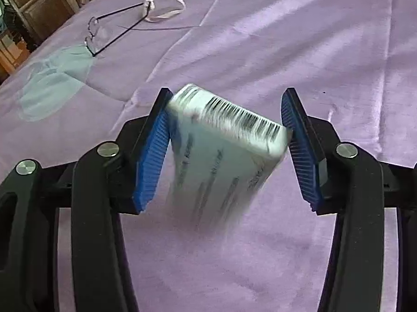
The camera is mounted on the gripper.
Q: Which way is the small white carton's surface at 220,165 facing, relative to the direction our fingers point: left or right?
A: Left
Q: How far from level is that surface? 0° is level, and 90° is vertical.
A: 61 degrees
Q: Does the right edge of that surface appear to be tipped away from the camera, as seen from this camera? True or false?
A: False
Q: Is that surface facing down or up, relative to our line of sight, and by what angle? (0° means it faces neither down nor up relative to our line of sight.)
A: Down by 37 degrees
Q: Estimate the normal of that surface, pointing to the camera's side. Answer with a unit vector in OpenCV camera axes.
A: (-0.32, 0.55, -0.77)
